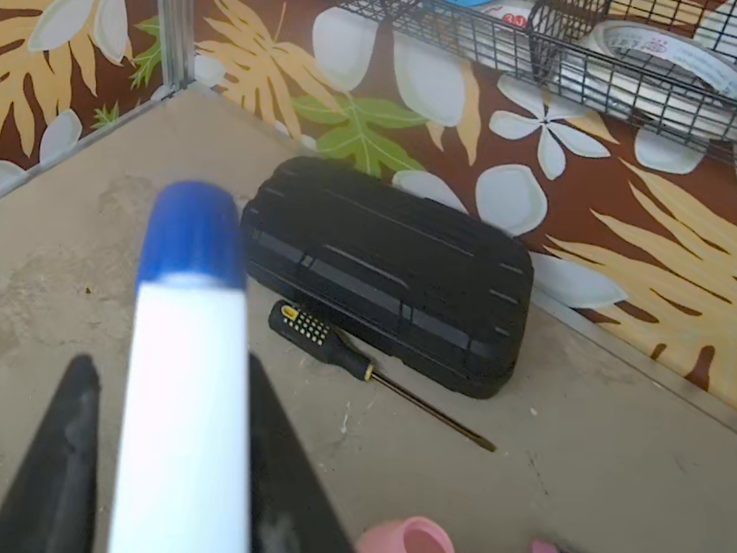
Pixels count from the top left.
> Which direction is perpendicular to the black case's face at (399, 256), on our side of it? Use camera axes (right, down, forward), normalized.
[0.15, -0.63, -0.76]
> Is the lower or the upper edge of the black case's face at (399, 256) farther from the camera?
The upper edge.
